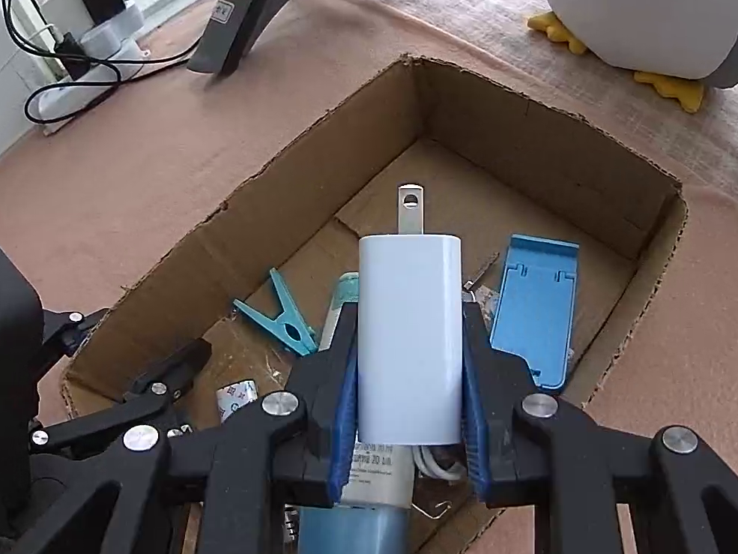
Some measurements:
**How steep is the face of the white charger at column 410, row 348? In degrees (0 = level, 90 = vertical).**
17 degrees.

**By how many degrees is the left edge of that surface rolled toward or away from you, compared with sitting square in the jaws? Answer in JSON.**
{"direction": "away", "degrees": 3}

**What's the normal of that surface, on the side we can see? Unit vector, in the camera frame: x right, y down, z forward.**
[-0.12, -0.16, -0.98]

